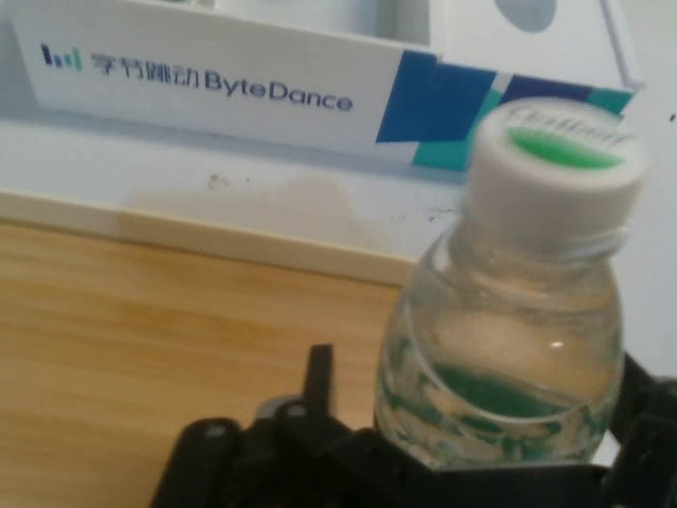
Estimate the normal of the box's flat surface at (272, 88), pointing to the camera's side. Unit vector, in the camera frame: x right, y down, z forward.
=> [-0.02, 0.84, -0.55]
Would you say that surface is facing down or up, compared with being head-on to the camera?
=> Down.
